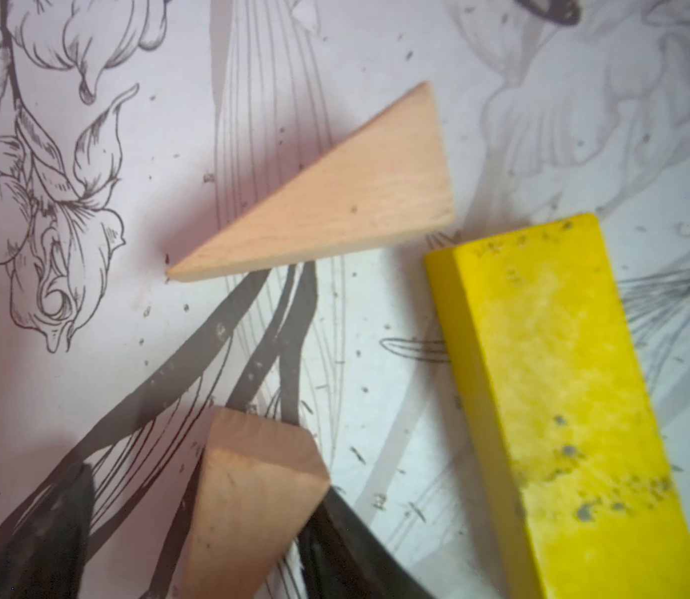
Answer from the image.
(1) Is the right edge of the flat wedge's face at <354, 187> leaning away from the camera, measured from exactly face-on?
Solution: Yes.
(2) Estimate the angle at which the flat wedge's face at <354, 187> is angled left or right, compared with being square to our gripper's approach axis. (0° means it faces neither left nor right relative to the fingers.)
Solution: Left by 10 deg.
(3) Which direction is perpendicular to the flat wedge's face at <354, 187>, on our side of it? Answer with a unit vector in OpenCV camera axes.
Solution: x=0.26, y=0.02, z=-0.97
